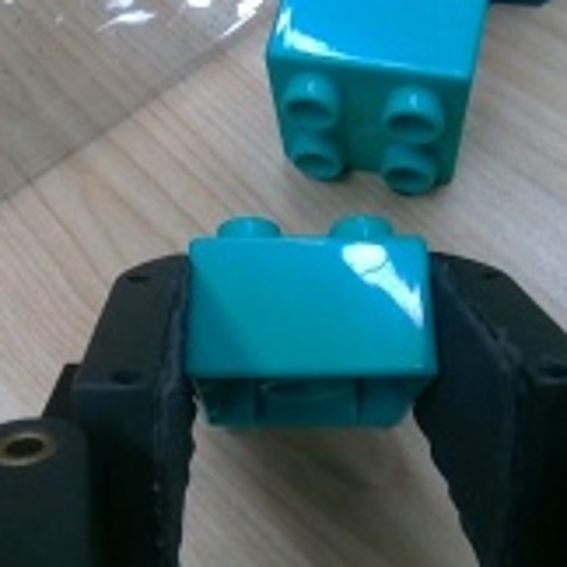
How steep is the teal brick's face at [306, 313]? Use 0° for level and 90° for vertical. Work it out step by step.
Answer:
Normal (right, down, forward): x=0.00, y=-0.32, z=-0.95
Up: x=-0.10, y=-0.37, z=-0.93
Result: 6°
